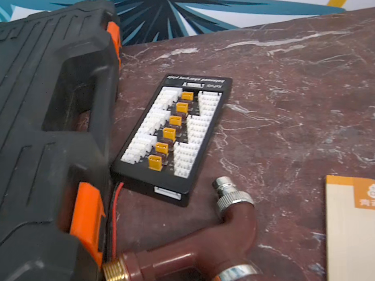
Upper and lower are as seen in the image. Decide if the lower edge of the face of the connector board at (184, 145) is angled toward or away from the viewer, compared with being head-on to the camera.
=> Toward the viewer
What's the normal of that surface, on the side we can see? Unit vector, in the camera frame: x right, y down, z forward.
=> x=0.02, y=-0.72, z=-0.70
